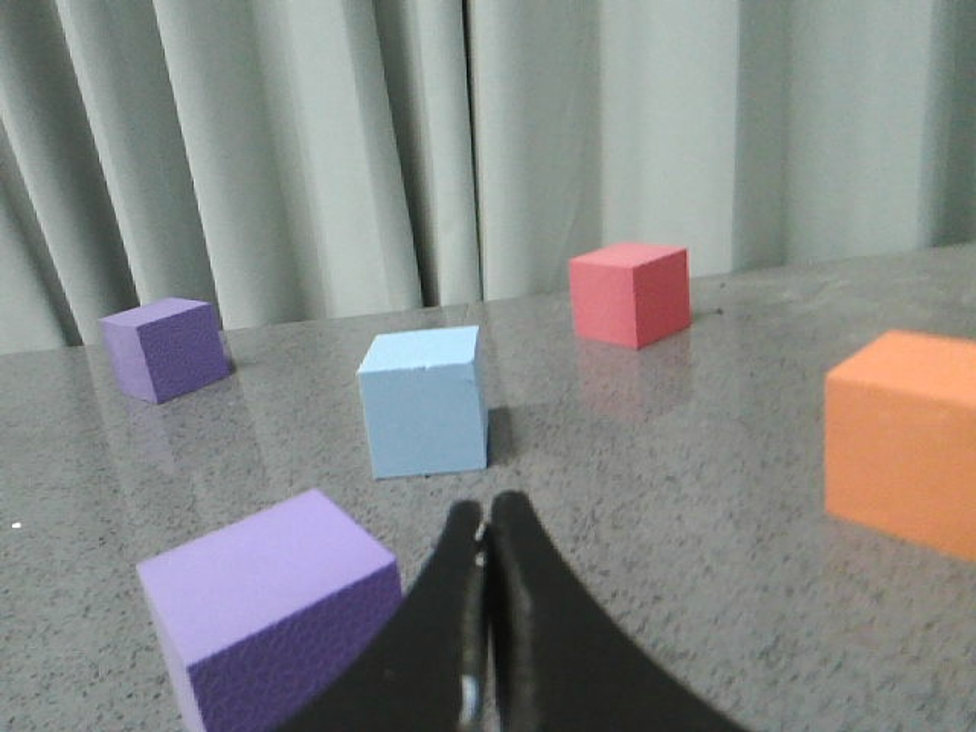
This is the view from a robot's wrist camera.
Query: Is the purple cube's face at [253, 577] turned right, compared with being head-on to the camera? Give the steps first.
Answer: Normal (right, down, forward): [-0.12, -0.93, -0.36]
Result: nope
